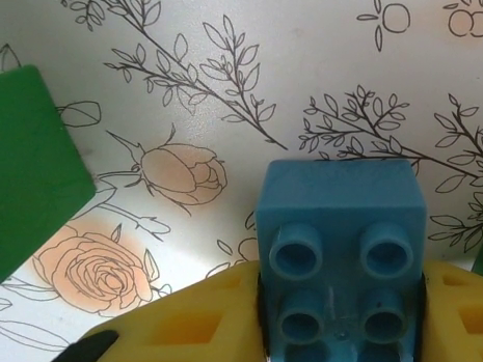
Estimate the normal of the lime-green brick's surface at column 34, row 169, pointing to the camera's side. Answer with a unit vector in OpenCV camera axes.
[0.90, -0.07, -0.43]
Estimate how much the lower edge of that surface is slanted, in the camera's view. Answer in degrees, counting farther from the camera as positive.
-5
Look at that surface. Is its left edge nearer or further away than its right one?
Nearer.
